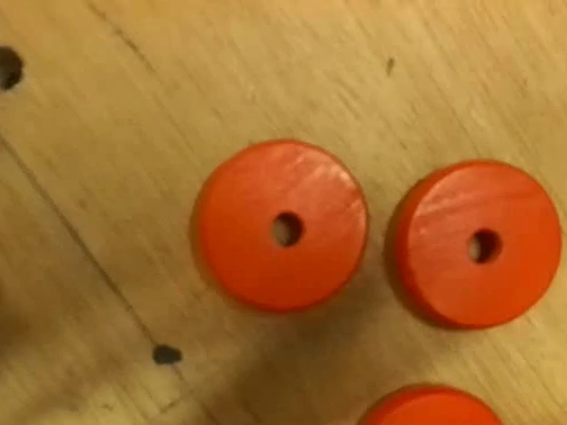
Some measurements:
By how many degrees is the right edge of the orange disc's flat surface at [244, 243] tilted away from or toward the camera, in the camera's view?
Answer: 3 degrees away
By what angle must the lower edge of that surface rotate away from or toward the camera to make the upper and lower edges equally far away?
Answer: turn it 1 degree away from the camera
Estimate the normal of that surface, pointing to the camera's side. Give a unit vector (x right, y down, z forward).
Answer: (0.10, -0.06, -0.99)
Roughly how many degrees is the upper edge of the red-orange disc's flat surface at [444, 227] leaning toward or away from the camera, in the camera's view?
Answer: 3 degrees away
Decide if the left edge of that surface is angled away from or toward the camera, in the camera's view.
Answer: toward
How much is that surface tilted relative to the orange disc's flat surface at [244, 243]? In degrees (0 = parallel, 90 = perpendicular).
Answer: 1 degree
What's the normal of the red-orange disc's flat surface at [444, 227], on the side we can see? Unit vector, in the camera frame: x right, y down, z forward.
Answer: (0.10, -0.08, -0.99)
